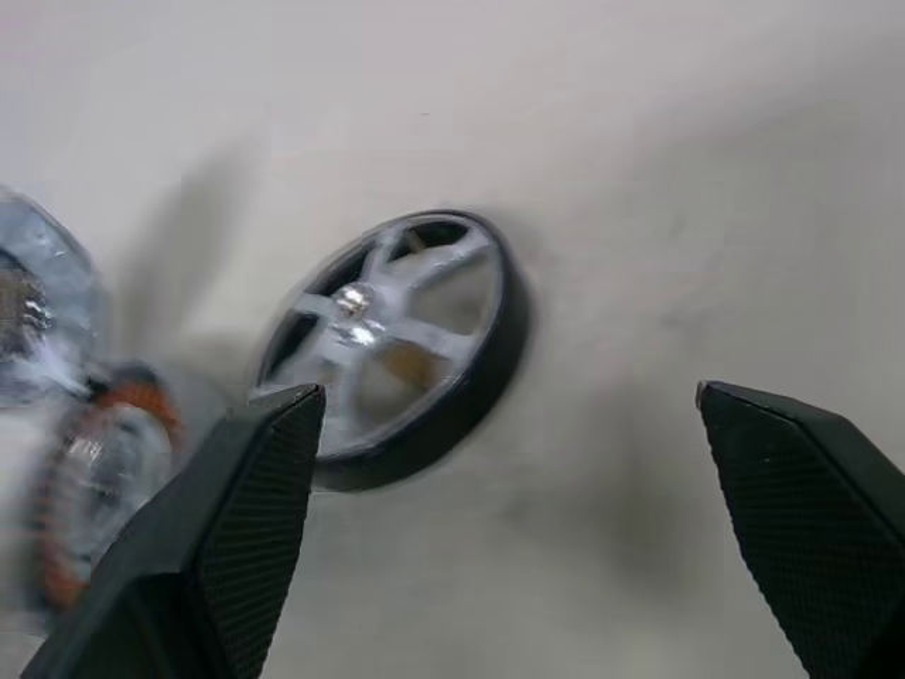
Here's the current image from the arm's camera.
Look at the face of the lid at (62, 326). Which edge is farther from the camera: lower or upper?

The lower edge

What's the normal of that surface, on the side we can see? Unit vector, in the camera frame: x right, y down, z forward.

[0.16, 0.25, -0.95]

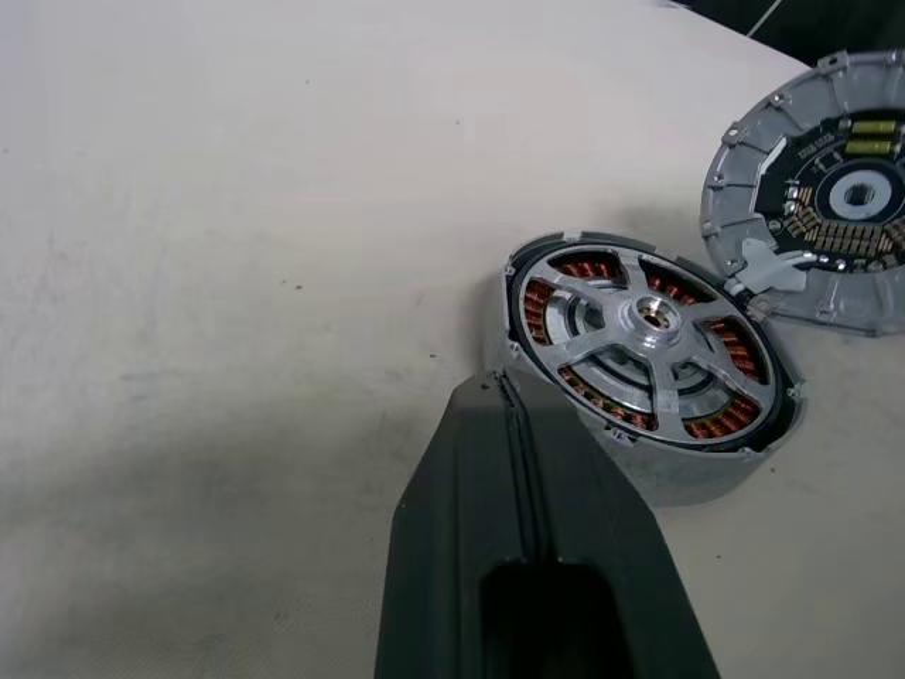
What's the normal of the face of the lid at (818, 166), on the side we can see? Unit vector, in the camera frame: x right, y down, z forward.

[-0.51, 0.14, -0.85]

